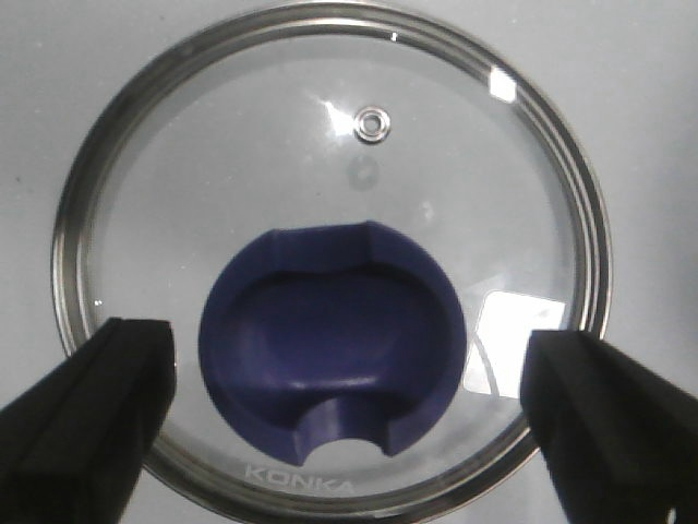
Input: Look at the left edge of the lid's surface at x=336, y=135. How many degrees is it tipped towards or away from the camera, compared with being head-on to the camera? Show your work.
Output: Normal (right, down, forward): (0.02, 0.22, -0.97)
Result: 0°
